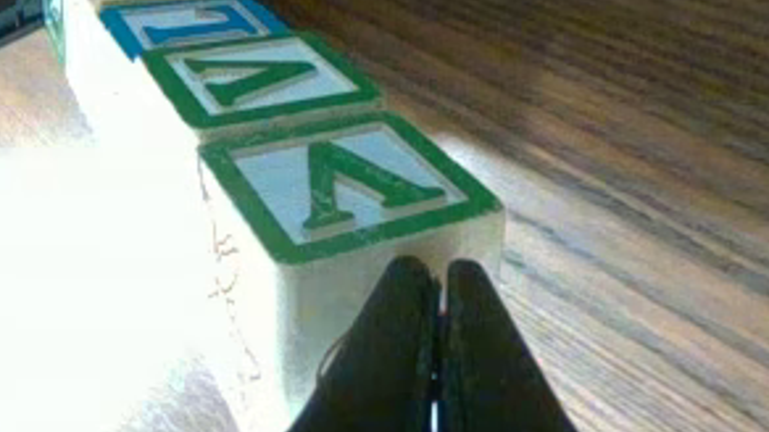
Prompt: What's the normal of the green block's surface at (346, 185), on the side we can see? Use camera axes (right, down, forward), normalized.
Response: (0.07, -0.85, -0.52)

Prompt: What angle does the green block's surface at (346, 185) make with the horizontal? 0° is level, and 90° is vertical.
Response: 89°

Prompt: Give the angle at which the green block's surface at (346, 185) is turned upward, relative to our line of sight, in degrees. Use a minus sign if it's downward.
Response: 60

